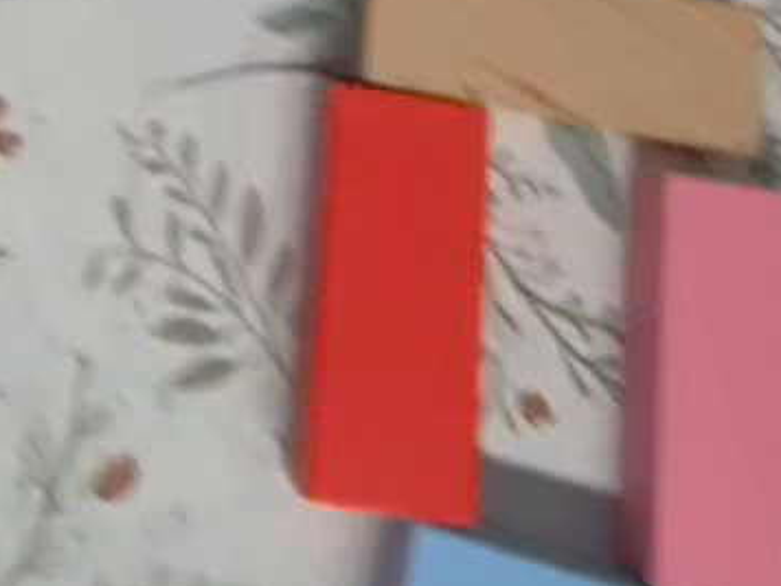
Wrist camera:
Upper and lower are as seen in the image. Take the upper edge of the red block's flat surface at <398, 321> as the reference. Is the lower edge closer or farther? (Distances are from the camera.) Farther
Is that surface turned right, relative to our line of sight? Yes
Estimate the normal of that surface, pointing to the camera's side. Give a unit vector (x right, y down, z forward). [0.28, 0.13, -0.95]
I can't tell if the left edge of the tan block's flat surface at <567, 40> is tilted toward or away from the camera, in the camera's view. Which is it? Toward
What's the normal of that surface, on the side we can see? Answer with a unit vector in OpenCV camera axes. [0.28, 0.10, -0.96]
